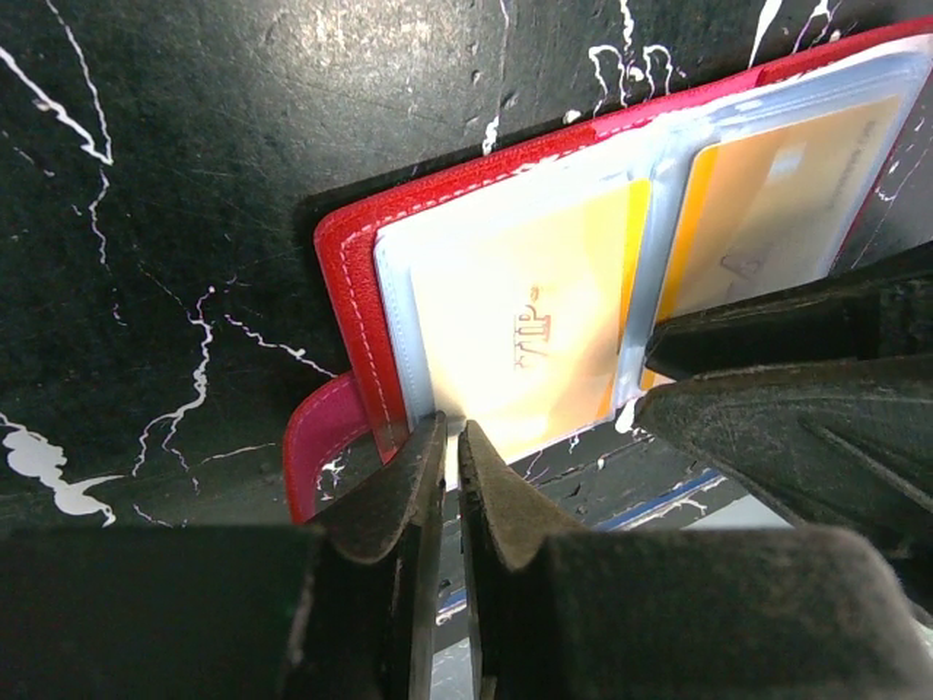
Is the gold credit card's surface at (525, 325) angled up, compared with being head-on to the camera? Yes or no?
no
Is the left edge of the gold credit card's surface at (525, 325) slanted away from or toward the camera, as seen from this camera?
toward
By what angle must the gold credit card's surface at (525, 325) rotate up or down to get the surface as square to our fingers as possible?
turn it down by 4 deg
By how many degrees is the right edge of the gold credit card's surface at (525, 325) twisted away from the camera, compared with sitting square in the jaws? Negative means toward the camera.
25
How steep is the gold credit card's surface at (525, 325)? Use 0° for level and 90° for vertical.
2 deg
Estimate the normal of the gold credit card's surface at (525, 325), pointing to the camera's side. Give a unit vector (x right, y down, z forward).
[0.43, 0.65, -0.63]
